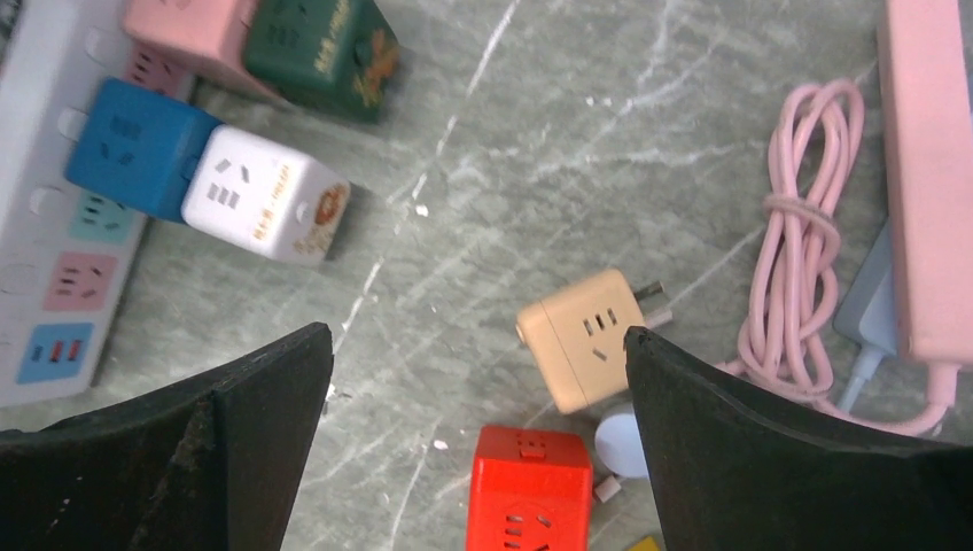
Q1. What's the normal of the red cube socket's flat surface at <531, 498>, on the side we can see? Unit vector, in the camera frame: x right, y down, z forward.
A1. [-0.06, -0.02, -1.00]

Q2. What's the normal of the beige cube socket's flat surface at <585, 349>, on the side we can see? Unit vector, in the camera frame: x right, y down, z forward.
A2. [-0.08, -0.04, -1.00]

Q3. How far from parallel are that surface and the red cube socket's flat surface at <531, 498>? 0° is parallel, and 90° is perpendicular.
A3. 2°.

